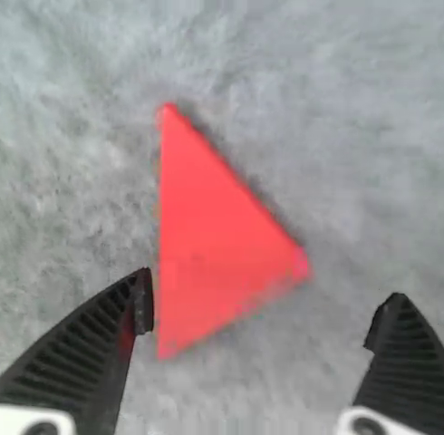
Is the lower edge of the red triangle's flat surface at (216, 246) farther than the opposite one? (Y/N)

Y

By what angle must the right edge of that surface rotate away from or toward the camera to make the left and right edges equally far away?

turn it away from the camera by 4°

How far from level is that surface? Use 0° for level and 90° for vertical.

2°

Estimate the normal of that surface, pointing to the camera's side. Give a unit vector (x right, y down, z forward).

x=-0.05, y=0.44, z=-0.90

